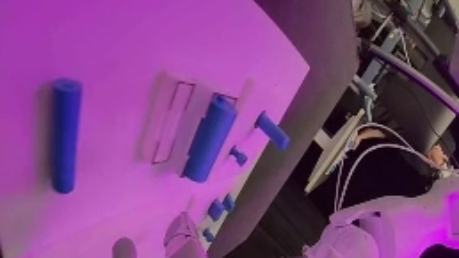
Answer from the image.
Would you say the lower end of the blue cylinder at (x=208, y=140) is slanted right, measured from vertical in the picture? No
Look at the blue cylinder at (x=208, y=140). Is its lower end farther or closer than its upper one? Farther
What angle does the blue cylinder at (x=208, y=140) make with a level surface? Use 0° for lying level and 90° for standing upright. 4°
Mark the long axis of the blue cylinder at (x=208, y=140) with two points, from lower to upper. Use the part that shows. (x=191, y=180) and (x=226, y=99)
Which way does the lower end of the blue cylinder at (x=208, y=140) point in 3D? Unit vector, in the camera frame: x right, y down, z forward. [-0.48, 0.81, 0.34]
